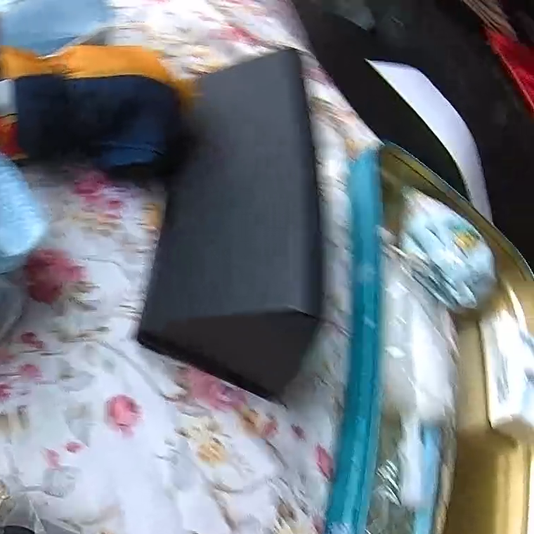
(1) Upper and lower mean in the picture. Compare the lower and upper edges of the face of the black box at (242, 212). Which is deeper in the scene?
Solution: Upper
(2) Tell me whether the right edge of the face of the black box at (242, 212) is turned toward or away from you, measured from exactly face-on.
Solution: Toward
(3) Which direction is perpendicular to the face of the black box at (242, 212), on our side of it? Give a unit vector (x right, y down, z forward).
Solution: (-0.38, -0.60, -0.70)
